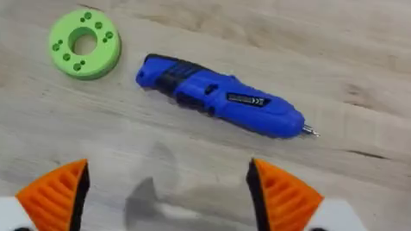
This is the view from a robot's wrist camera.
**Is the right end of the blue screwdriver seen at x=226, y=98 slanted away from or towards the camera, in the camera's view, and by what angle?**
0°

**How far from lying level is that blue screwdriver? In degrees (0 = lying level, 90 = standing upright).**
3°

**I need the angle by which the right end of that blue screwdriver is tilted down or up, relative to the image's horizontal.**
21° down

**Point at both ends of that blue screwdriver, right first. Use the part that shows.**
x=318, y=134 and x=140, y=64

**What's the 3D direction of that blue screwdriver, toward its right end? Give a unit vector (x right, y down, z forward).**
x=0.92, y=0.38, z=-0.04

